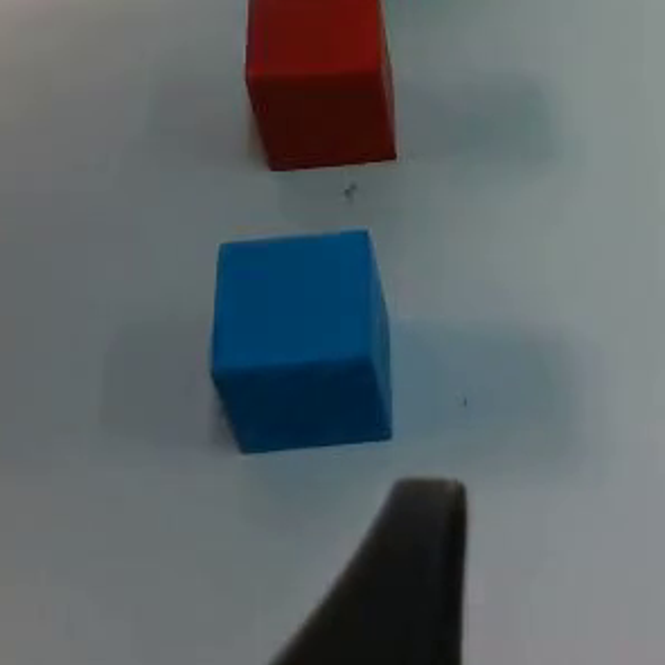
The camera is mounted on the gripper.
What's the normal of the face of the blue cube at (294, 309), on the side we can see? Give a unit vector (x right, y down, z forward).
x=-0.13, y=-0.60, z=-0.79

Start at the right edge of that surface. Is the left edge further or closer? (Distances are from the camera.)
further

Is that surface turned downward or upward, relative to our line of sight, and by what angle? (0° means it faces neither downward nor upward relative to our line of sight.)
38 degrees up

